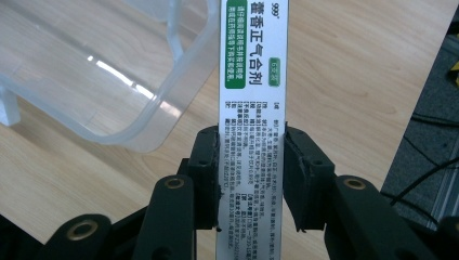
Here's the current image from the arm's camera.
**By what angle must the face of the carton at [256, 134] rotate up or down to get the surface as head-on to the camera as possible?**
turn it 1 degree up

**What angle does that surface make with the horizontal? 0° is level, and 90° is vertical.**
14 degrees

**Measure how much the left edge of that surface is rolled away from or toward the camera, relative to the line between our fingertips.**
1 degree away from the camera

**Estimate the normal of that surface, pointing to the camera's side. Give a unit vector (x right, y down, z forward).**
(-0.01, 0.00, -1.00)

